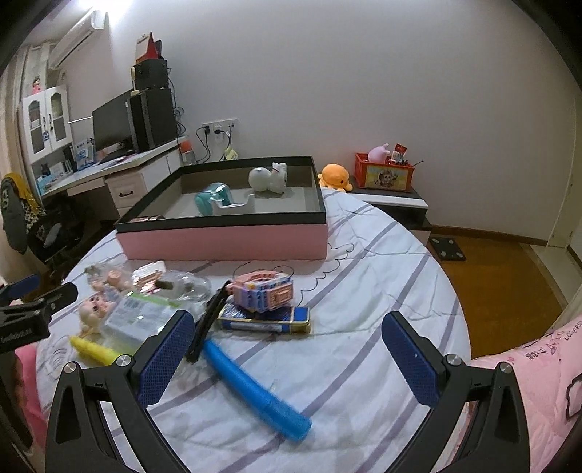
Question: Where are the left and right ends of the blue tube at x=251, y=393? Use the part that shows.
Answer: x=202, y=343 and x=306, y=436

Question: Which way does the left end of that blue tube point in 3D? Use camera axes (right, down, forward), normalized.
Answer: [-0.76, -0.33, 0.56]

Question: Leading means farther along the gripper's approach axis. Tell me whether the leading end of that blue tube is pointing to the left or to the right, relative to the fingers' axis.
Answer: To the left.

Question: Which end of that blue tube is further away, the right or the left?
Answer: The left end.

